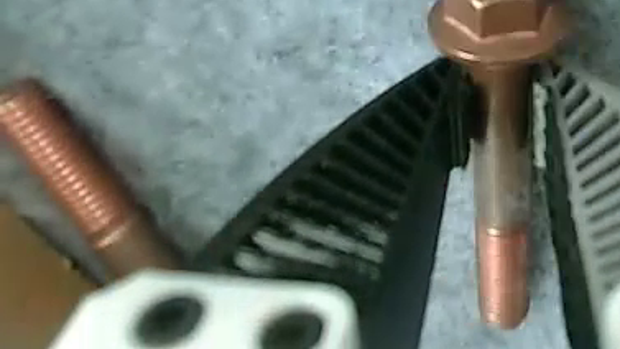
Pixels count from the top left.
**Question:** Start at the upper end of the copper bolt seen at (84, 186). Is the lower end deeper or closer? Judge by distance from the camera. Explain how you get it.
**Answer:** Ends: lower (159, 283); upper (8, 87)
Axis, upper to lower (right, down, forward): [0.51, 0.75, 0.42]
Result: Deeper.

